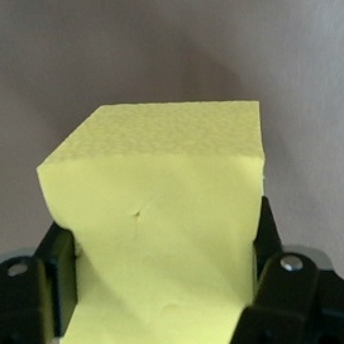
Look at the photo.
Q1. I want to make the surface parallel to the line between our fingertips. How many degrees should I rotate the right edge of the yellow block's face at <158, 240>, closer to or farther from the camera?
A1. turn it farther from the camera by 6 deg

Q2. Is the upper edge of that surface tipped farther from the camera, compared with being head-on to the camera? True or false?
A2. false

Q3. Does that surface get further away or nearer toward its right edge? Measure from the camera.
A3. nearer

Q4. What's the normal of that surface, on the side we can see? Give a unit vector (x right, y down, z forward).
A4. (-0.15, 0.33, -0.93)

